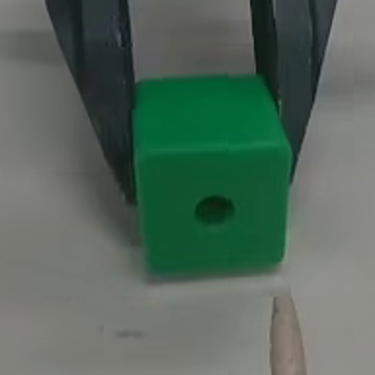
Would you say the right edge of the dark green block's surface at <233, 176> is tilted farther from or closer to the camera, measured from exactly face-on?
Farther.

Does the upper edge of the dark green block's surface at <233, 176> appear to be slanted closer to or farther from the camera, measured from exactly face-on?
Closer.

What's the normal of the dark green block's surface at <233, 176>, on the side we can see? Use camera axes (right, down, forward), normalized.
(0.10, 0.55, -0.83)

